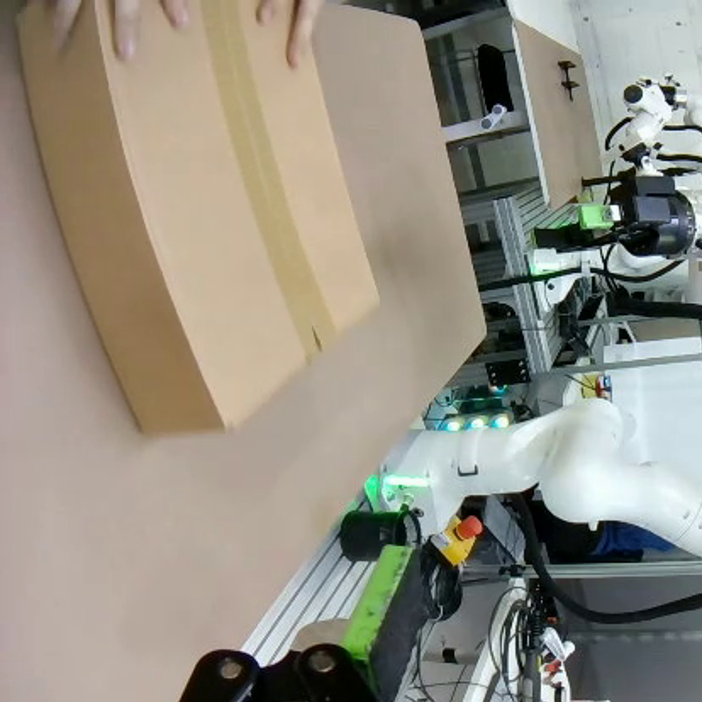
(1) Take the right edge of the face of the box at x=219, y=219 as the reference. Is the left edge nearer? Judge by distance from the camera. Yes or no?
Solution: yes
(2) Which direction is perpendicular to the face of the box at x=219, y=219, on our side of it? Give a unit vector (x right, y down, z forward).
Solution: x=0.82, y=-0.10, z=-0.56
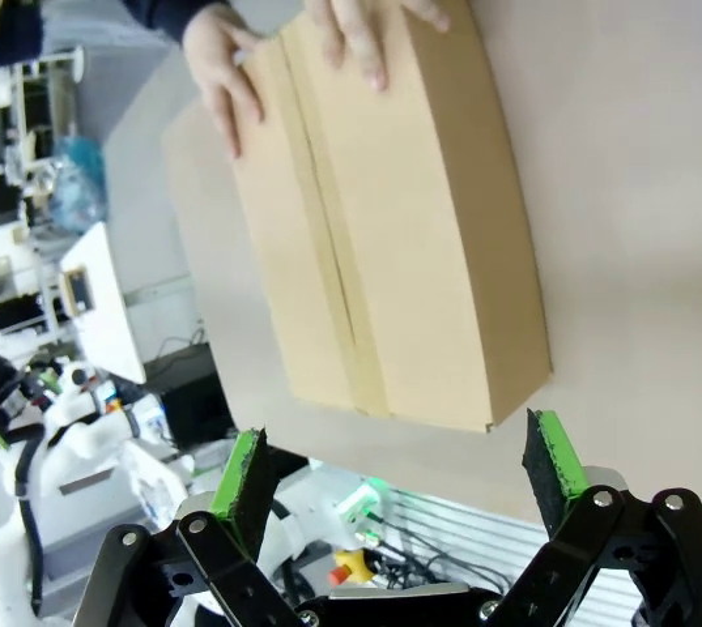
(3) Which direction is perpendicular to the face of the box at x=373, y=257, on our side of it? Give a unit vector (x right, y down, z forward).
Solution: x=-0.72, y=0.27, z=-0.64
